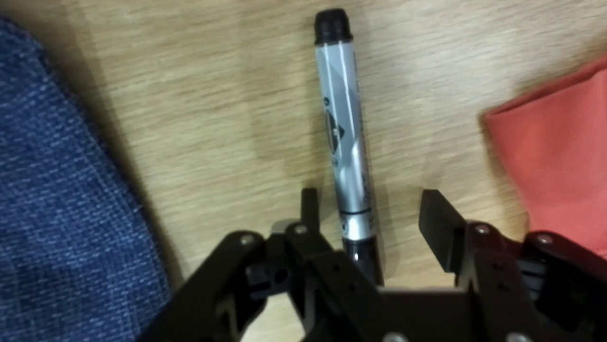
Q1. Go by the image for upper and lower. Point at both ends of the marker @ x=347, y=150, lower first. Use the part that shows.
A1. x=366, y=285 and x=328, y=9

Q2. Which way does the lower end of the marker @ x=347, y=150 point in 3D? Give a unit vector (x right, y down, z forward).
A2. x=0.17, y=0.94, z=0.29

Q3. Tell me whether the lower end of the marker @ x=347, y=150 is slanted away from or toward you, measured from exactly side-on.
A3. Away

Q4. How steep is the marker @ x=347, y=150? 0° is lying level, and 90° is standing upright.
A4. 0 degrees

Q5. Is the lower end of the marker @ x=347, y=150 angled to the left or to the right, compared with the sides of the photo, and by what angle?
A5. Right by 8 degrees

